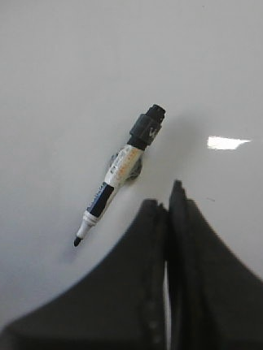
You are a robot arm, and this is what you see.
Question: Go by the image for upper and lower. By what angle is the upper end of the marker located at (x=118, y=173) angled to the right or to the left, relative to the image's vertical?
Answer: right by 32 degrees

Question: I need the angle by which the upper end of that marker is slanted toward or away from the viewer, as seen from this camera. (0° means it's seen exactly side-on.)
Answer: toward by 5 degrees

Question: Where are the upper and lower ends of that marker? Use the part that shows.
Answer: (x=160, y=106) and (x=74, y=245)

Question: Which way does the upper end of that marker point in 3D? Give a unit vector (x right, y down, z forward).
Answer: (0.52, -0.85, -0.07)

